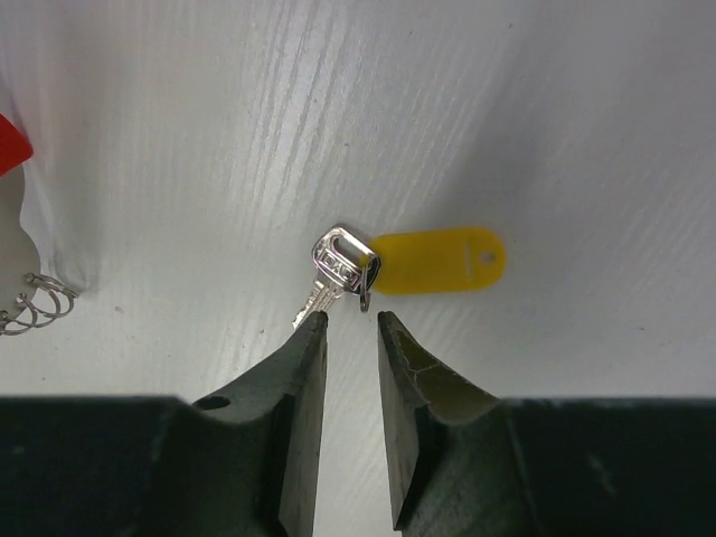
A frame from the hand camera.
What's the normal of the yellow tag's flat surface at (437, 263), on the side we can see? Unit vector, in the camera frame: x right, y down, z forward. x=-0.22, y=0.45, z=-0.86
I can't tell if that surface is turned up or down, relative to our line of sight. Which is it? Down
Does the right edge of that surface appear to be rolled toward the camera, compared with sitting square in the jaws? Yes
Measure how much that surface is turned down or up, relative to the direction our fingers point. Up by 23 degrees
